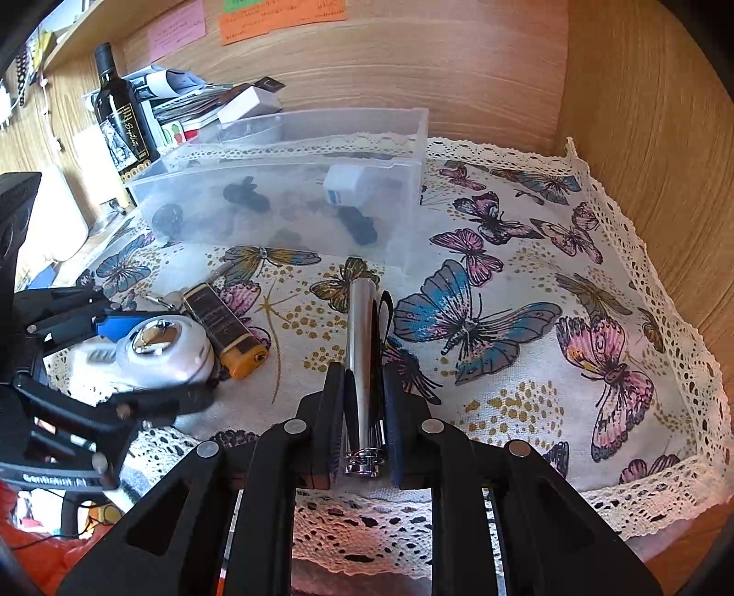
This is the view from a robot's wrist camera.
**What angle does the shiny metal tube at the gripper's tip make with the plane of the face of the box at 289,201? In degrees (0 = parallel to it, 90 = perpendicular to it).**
76°

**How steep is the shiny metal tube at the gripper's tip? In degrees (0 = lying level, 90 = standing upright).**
0°

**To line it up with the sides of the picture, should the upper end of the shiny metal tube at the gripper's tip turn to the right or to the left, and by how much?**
turn it 1° right

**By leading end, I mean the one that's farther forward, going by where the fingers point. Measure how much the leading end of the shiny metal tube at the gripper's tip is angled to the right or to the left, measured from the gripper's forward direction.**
0°

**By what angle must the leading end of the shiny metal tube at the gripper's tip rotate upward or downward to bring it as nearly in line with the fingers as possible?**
turn it 36° down

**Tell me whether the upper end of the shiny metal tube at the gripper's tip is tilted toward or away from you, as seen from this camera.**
away

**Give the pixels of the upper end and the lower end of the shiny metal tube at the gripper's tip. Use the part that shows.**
362,278 and 364,477

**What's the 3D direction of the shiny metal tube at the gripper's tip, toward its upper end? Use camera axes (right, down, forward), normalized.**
x=-0.02, y=-0.77, z=0.64

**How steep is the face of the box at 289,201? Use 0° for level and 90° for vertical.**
88°

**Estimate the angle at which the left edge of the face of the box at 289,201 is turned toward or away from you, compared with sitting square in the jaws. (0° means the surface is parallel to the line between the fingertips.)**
14° away

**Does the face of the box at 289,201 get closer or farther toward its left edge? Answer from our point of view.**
farther

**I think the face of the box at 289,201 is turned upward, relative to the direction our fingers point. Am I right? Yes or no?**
no

